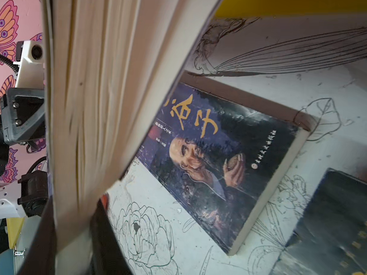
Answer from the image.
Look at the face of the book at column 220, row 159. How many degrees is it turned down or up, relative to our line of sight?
2° up
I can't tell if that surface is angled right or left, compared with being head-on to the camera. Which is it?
left
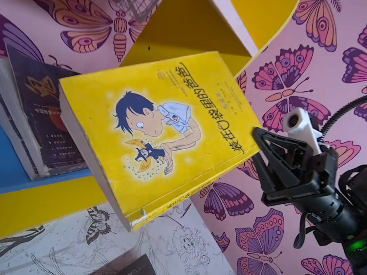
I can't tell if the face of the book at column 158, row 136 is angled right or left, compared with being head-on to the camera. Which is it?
right
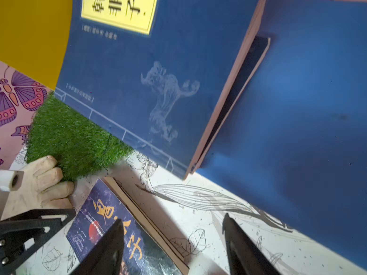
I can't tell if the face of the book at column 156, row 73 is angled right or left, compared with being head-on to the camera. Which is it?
left
